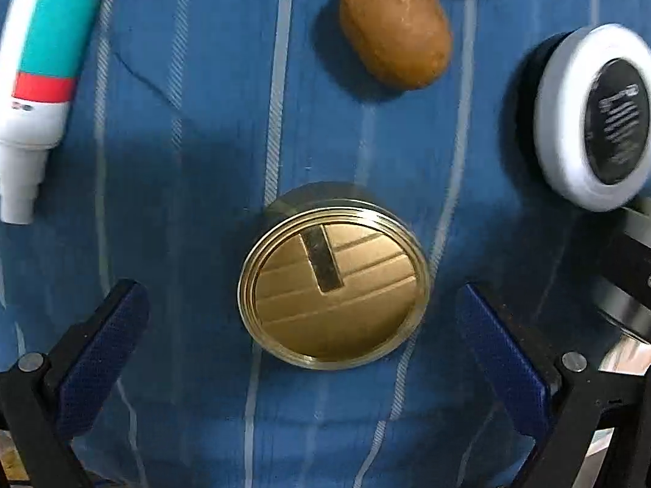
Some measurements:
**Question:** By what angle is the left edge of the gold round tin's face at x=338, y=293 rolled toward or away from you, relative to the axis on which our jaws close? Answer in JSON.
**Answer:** {"direction": "toward", "degrees": 1}

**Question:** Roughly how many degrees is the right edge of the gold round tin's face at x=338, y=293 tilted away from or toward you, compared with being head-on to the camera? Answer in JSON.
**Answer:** {"direction": "away", "degrees": 8}

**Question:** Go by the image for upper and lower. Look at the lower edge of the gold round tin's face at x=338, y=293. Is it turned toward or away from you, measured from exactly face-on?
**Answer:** away

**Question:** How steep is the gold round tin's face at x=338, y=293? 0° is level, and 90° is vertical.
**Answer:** 2°

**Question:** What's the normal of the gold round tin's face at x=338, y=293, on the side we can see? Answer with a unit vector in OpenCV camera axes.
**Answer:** [0.09, 0.38, -0.92]

